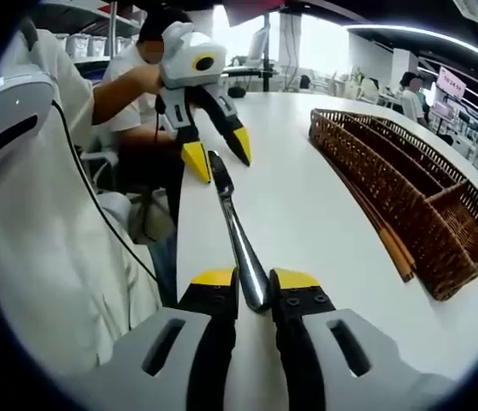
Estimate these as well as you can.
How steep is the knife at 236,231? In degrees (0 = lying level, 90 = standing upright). 2 degrees.
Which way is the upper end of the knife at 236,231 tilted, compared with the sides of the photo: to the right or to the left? Left.
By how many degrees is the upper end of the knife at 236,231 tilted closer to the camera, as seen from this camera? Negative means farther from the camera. -48
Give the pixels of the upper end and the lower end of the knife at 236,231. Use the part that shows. 213,150 and 264,310
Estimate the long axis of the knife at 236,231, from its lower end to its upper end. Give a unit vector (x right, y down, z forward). x=-0.24, y=-0.67, z=0.71
